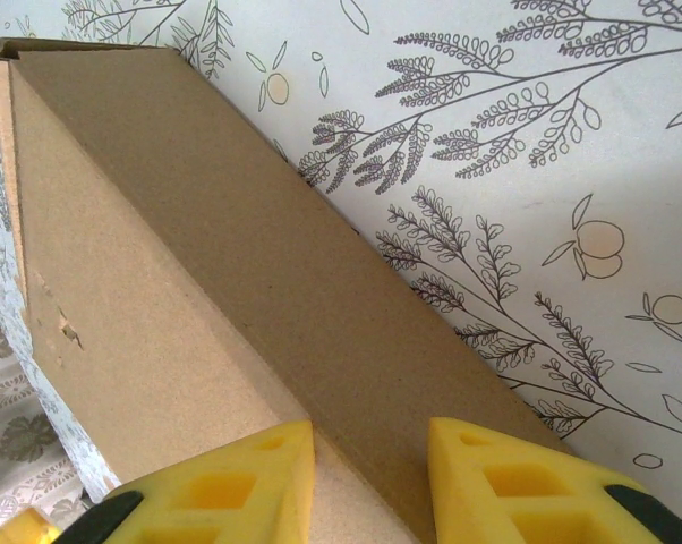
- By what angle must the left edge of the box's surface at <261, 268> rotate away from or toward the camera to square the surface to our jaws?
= turn it away from the camera by 26 degrees
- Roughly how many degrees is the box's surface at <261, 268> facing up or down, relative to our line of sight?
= up by 39 degrees
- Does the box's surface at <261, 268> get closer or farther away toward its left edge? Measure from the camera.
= closer
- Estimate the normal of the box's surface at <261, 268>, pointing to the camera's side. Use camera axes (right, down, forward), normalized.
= [0.39, -0.61, -0.69]
